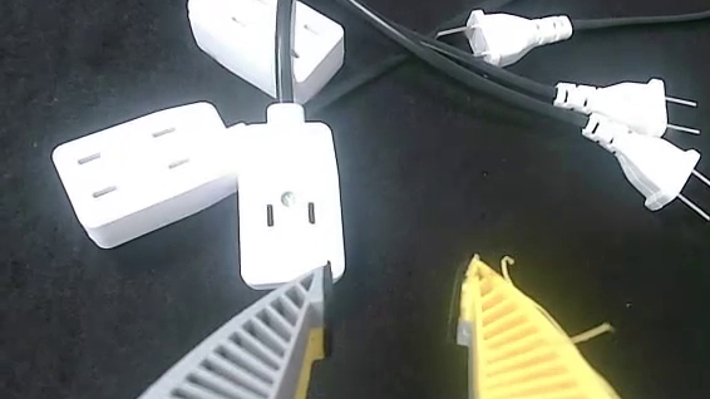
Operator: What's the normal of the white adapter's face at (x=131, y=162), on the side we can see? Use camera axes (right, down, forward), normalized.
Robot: x=0.12, y=-0.44, z=-0.89
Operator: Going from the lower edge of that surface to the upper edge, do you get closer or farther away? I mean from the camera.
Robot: Farther away.
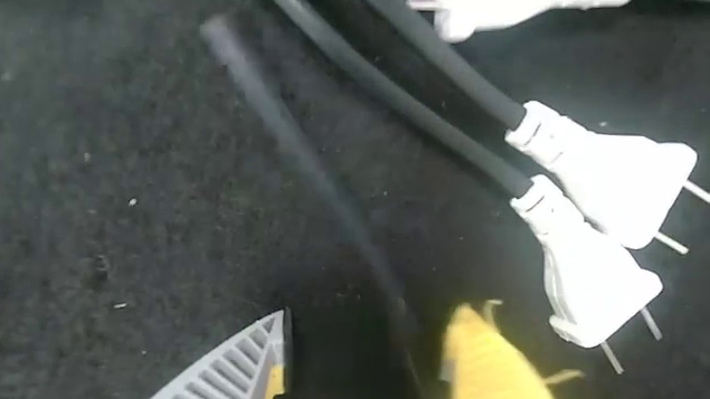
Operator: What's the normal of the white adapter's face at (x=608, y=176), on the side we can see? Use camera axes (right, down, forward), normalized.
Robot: x=0.04, y=0.27, z=-0.96
